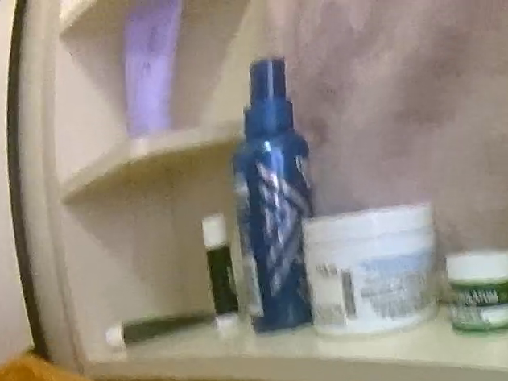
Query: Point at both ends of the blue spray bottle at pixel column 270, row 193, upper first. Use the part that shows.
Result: column 271, row 57 and column 280, row 332
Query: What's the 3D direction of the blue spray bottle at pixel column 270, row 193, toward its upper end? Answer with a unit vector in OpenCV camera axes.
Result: x=-0.10, y=-0.99, z=0.13
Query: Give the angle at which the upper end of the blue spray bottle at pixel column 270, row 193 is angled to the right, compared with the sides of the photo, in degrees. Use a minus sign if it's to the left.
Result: -2
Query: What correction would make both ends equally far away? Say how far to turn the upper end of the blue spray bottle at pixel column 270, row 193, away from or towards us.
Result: Turn it towards us by 8°
